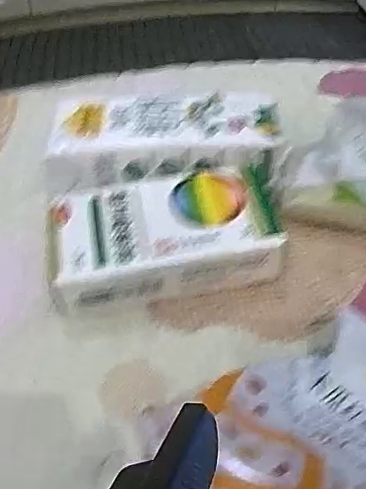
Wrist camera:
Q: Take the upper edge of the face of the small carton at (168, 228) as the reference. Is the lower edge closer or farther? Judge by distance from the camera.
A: closer
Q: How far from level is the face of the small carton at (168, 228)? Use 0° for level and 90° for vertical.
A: 2°
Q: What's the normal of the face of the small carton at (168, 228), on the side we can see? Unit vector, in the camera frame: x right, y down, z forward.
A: x=-0.02, y=-0.61, z=-0.79
